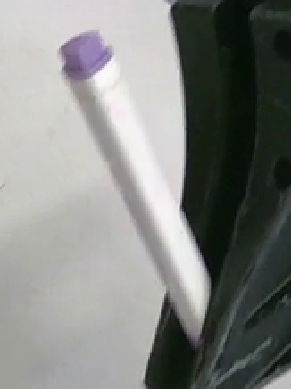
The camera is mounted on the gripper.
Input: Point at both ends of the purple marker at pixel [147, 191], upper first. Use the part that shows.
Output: [77, 36] and [212, 335]
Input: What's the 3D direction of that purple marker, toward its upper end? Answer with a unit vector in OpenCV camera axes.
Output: (-0.38, -0.82, -0.42)
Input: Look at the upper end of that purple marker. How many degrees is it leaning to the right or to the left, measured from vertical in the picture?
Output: 24 degrees left
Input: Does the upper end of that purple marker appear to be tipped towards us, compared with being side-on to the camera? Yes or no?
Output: yes
